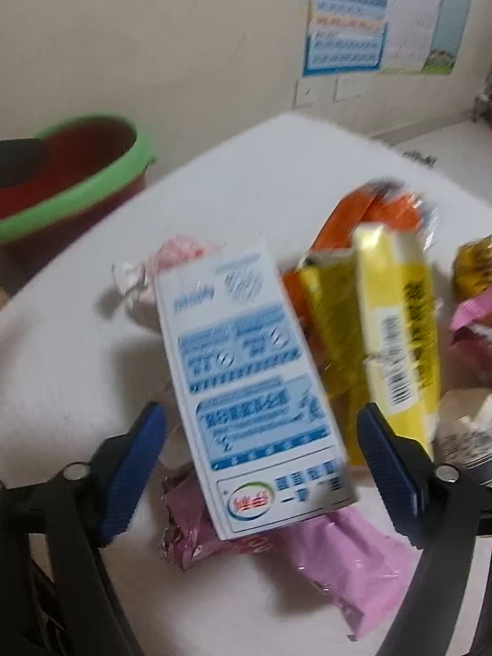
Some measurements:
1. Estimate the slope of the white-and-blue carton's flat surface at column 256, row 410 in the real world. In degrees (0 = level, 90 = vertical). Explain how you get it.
Normal (right, down, forward): x=-0.10, y=-0.34, z=-0.94
Up: x=-0.02, y=-0.49, z=-0.87
Result: 11°
